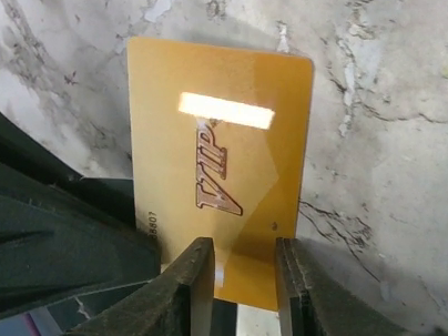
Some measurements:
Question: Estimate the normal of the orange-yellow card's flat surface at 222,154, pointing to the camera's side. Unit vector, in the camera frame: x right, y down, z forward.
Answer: x=-0.35, y=0.34, z=-0.87

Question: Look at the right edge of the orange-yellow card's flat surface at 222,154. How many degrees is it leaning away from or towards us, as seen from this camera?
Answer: Towards us by 22 degrees

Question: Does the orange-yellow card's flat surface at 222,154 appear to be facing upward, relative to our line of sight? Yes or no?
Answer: No

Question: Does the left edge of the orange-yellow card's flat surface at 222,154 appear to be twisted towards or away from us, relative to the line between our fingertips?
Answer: Away from us

